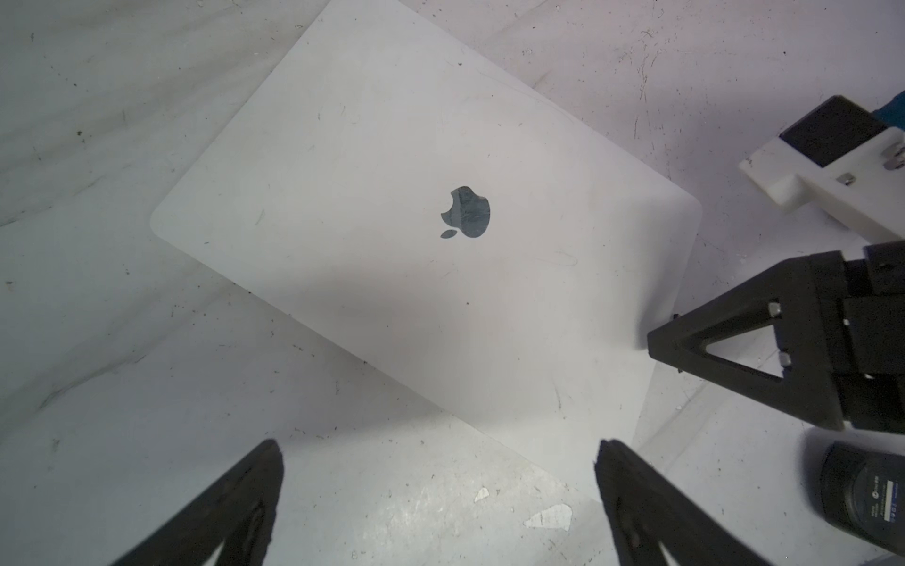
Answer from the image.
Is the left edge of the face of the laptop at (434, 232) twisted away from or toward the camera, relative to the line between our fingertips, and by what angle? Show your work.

Normal (right, down, forward): (0.18, -0.21, -0.96)
Line between the fingertips: (1.00, 0.00, 0.02)
Result: toward by 9 deg

